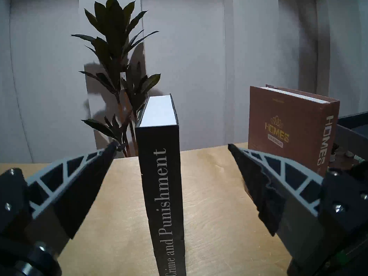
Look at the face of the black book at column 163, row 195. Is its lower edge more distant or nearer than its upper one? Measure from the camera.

more distant

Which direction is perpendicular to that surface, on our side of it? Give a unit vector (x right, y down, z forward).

[0.12, 0.41, -0.90]

